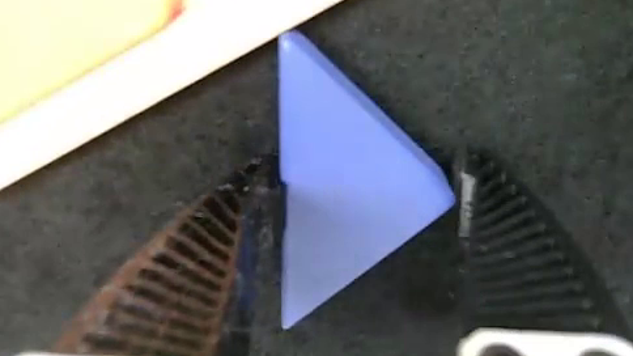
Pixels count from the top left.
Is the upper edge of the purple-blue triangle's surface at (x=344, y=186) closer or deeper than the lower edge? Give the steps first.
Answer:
Normal (right, down, forward): x=0.03, y=0.51, z=-0.86
Result: Closer.
